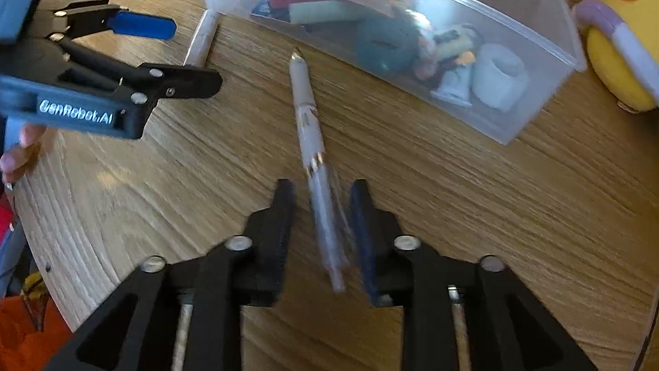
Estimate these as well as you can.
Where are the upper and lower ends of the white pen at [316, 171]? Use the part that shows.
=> [293, 50] and [340, 292]
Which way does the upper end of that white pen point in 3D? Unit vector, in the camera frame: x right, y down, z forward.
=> (-0.19, -0.91, 0.37)
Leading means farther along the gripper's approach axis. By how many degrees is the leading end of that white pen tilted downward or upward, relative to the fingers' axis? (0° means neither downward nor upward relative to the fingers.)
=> 39 degrees up.
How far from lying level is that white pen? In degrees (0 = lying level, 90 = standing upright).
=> 1 degree.
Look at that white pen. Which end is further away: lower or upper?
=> Upper.
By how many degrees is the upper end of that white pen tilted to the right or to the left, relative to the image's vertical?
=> 11 degrees left.
